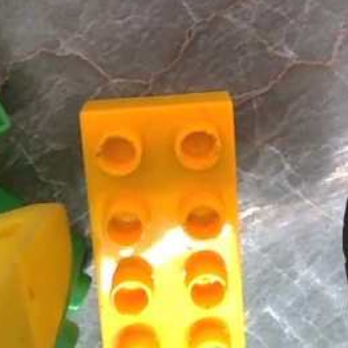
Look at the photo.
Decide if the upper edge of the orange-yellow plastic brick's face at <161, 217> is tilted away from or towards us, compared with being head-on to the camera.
towards

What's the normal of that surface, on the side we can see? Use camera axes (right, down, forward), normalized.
(0.03, 0.36, -0.93)

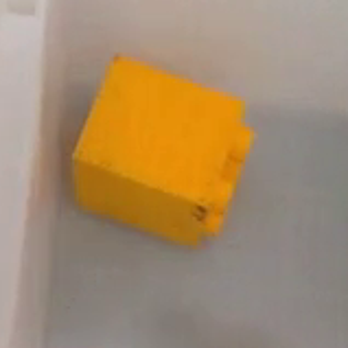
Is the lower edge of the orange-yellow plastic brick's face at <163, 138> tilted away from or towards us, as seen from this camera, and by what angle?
25 deg towards

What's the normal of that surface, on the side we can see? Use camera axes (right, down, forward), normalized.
(0.09, -0.39, -0.91)

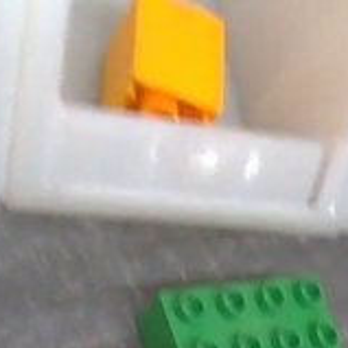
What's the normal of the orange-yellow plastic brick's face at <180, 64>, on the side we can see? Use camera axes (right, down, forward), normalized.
(0.39, -0.54, -0.75)

